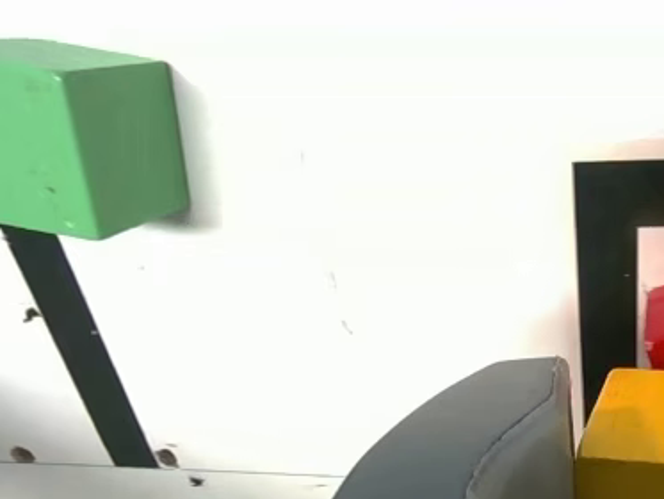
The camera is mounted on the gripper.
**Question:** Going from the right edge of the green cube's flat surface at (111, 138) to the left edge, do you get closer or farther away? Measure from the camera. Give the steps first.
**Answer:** Normal (right, down, forward): x=0.90, y=0.09, z=-0.42
Result: closer

